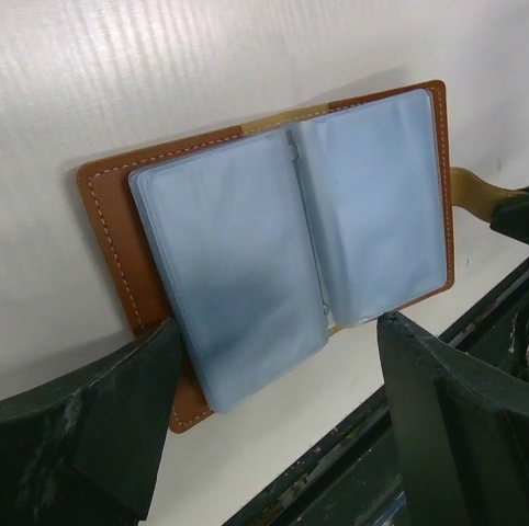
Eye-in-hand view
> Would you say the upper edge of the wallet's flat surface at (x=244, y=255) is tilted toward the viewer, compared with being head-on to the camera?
Yes.
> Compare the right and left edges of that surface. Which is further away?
Right.
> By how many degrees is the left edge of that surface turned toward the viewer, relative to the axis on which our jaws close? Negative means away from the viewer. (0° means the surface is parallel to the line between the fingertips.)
37
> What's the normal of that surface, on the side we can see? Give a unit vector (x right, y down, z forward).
[0.54, 0.18, -0.82]
